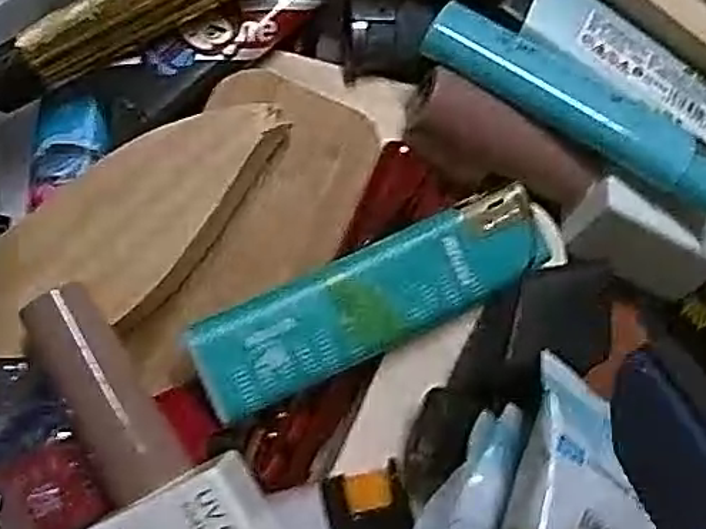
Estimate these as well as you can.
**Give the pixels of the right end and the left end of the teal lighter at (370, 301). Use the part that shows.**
(537, 215) and (200, 381)

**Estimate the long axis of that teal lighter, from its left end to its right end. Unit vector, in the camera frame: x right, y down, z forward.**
[0.87, -0.42, 0.25]

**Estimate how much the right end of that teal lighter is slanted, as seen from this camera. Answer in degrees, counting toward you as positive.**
-15

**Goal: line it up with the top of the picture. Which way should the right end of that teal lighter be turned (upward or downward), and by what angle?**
Turn it downward by 26 degrees.

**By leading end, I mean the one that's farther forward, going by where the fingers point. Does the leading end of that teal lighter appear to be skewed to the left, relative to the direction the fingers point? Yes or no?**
No.

